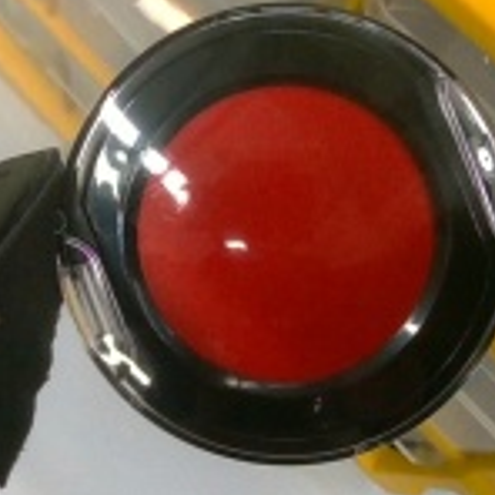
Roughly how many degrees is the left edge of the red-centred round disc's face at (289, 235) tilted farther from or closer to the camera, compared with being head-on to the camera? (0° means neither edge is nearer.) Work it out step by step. Normal (right, down, forward): (0.02, 0.10, -0.99)
Result: 4° closer.
